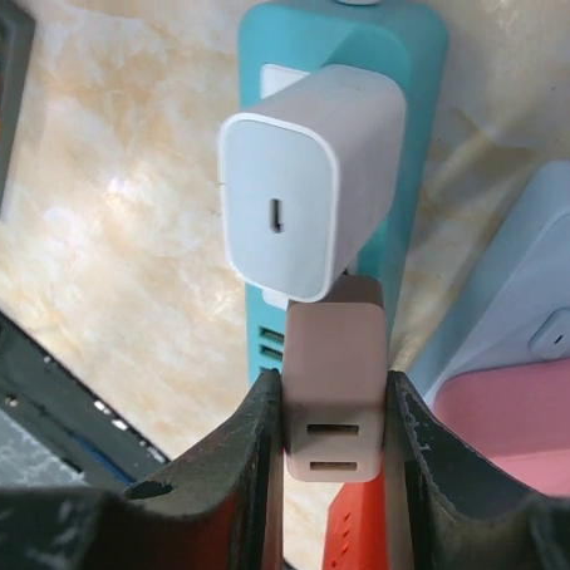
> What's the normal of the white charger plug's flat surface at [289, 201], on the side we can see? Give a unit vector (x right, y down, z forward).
(-0.47, 0.52, -0.71)
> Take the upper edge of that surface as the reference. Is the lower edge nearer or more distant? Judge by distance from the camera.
More distant.
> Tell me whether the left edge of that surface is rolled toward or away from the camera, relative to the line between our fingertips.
Away.
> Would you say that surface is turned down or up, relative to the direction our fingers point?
Up.
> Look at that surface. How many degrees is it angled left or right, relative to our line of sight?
Left by 31 degrees.
